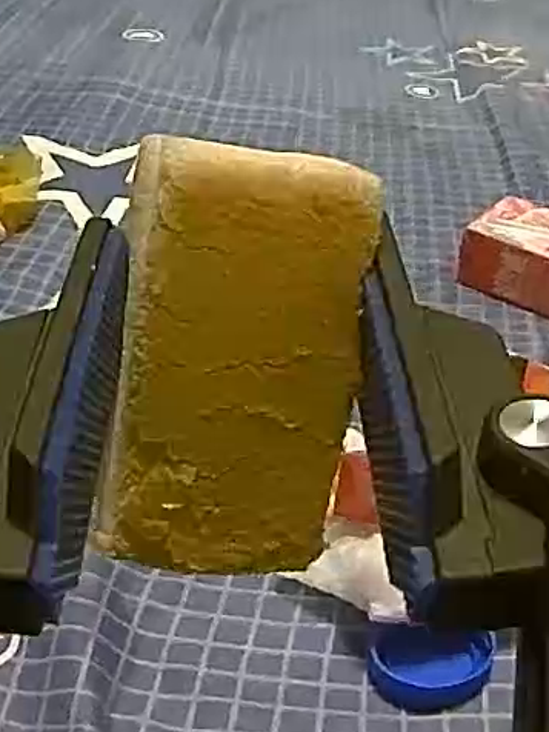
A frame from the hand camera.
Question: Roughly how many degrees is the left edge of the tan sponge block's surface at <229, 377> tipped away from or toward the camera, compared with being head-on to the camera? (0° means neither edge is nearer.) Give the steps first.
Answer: Normal (right, down, forward): x=0.15, y=0.24, z=-0.96
Result: 6 degrees toward

